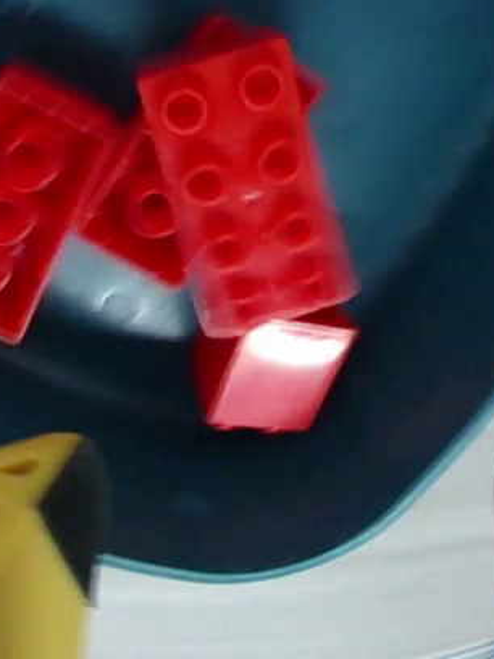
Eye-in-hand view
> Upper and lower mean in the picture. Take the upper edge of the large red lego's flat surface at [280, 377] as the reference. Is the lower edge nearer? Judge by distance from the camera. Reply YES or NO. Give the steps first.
Normal (right, down, forward): x=0.24, y=0.55, z=-0.80
Result: NO
